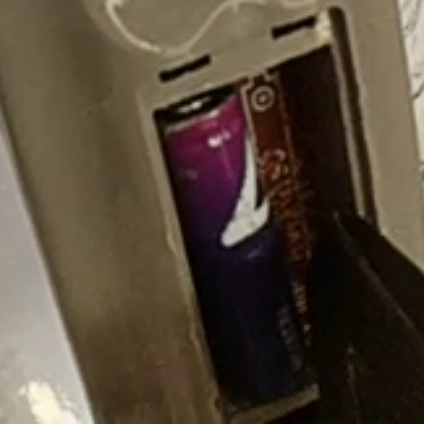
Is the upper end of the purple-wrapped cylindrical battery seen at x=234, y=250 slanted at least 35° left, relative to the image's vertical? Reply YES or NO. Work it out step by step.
Ends: upper x=195, y=99; lower x=272, y=402
Result: NO

